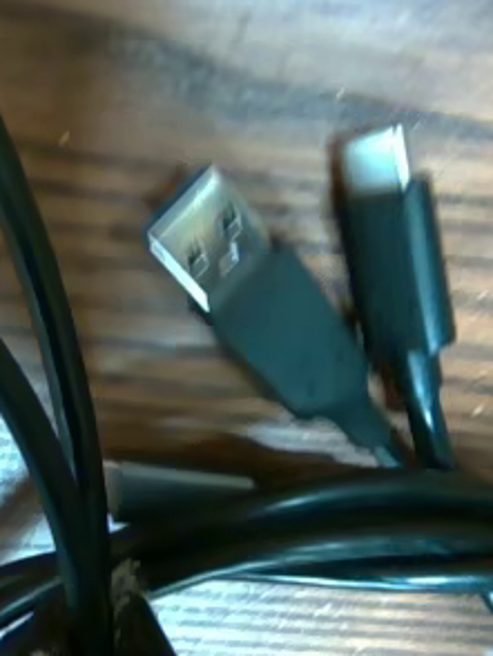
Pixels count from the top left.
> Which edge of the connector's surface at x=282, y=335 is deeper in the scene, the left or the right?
right
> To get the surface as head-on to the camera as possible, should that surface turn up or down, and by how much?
turn it 20 degrees up
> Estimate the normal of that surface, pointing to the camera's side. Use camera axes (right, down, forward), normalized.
(0.27, 0.31, -0.91)
